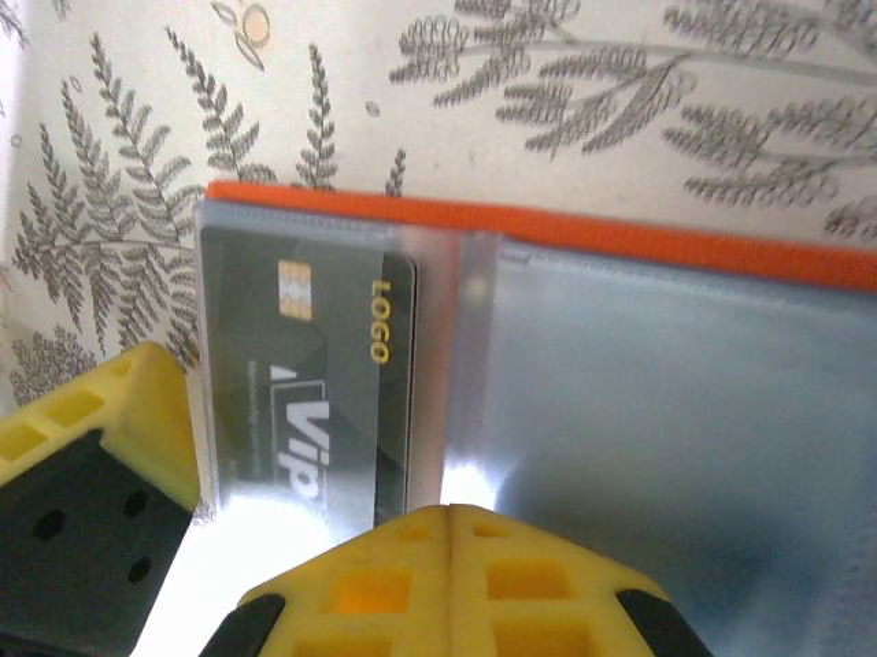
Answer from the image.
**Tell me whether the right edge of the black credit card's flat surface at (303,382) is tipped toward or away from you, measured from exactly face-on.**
Toward me.

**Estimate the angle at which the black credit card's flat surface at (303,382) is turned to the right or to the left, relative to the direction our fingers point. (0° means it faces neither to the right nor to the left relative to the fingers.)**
To the left by 31°.

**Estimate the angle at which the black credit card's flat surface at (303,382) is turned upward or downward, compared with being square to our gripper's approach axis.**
Upward by 11°.

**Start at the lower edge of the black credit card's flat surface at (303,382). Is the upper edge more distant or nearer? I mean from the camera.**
Nearer.

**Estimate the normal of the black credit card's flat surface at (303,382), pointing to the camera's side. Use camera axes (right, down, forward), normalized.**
x=-0.50, y=0.21, z=-0.84

